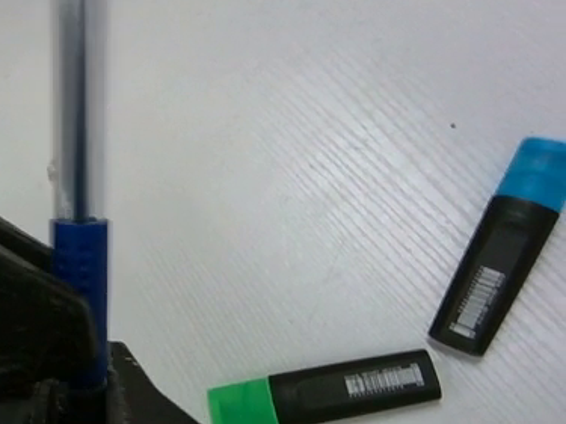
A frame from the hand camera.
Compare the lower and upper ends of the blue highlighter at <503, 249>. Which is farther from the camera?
upper
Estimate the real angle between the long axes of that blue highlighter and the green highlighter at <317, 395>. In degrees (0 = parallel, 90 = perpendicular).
50°
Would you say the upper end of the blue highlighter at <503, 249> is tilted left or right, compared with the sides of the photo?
right
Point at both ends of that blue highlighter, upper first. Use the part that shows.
<558, 141> and <454, 348>
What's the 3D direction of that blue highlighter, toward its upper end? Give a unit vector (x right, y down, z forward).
x=0.41, y=-0.88, z=0.24
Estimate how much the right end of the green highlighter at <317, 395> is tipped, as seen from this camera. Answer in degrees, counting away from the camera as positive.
-2
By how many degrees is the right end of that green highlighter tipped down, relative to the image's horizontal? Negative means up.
-11
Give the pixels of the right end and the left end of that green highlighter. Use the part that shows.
<435, 373> and <211, 415>
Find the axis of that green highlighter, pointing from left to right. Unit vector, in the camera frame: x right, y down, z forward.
x=0.96, y=-0.28, z=-0.01
